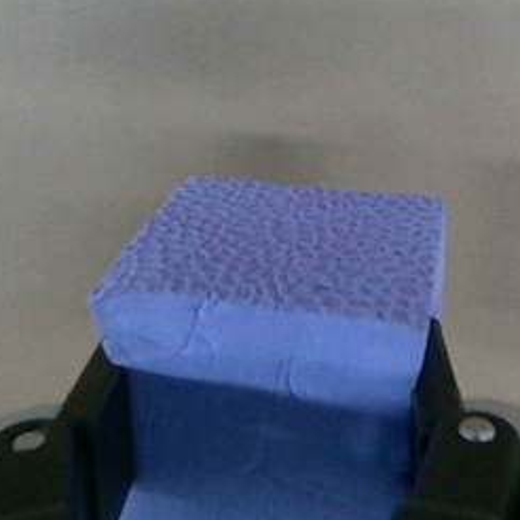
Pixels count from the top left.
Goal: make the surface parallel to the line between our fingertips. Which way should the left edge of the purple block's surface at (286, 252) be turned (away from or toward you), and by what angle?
Turn it away from me by 4 degrees
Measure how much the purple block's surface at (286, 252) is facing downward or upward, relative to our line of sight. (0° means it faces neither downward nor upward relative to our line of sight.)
Upward by 64 degrees
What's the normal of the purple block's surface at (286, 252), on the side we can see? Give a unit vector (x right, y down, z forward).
[0.02, -0.89, -0.45]
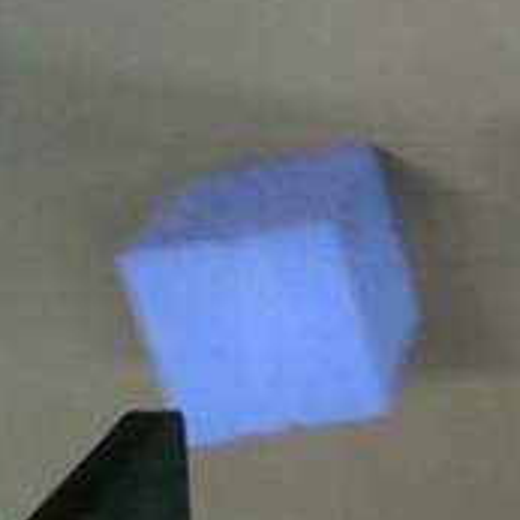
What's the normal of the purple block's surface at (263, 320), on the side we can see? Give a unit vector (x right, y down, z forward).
[-0.25, 0.43, -0.87]
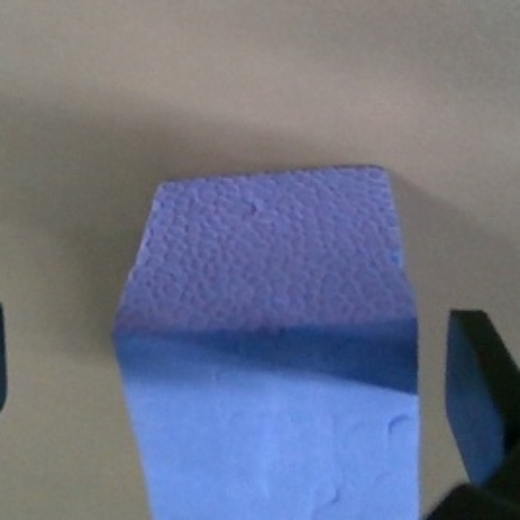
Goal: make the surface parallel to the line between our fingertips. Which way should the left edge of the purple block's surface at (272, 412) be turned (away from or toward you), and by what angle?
Turn it toward me by 2 degrees
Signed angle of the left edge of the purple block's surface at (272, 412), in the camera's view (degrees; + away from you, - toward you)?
2
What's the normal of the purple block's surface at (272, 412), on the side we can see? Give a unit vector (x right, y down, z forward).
[-0.04, 0.59, -0.81]
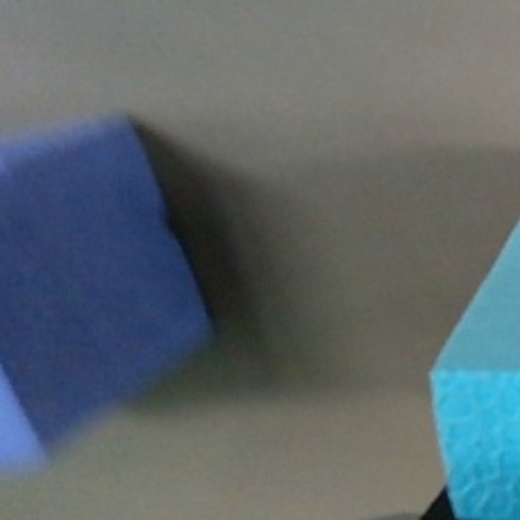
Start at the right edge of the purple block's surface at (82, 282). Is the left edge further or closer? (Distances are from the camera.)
Closer
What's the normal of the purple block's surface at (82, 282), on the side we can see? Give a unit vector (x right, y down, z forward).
[0.82, -0.12, -0.56]
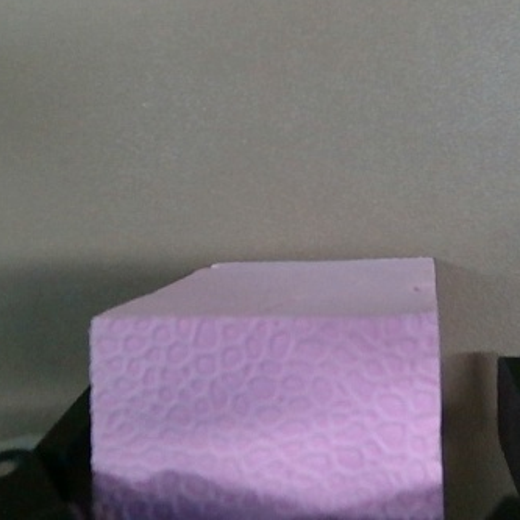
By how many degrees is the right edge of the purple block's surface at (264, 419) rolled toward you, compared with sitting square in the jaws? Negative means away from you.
5
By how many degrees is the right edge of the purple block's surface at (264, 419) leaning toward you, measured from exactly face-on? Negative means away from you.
14
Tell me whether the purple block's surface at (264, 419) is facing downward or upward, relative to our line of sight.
Downward
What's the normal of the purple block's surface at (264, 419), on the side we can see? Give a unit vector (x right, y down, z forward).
[-0.25, 0.12, -0.96]
